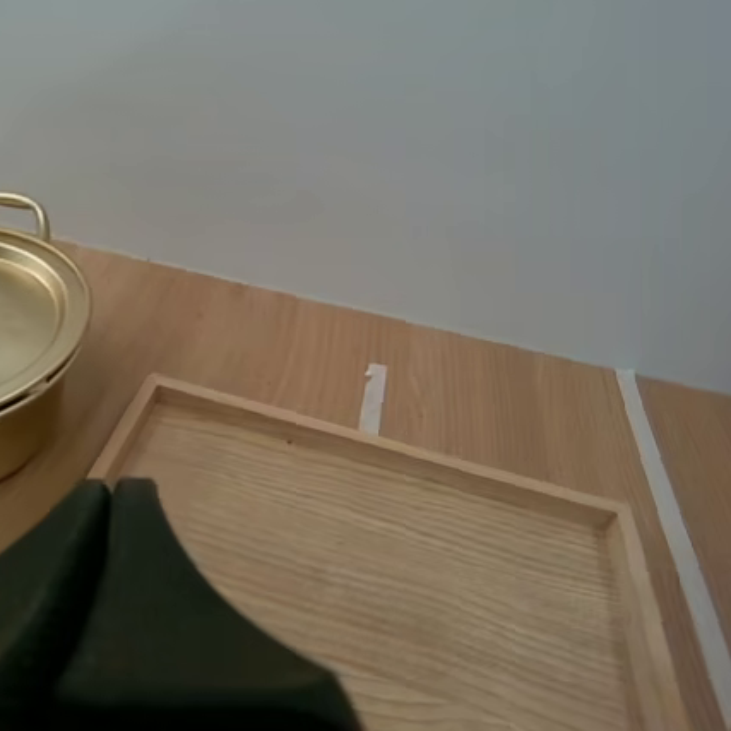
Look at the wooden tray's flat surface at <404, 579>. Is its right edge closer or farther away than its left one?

farther away

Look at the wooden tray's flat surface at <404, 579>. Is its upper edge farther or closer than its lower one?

farther

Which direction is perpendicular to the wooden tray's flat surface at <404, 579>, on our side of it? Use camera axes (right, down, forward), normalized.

(0.21, -0.76, -0.62)

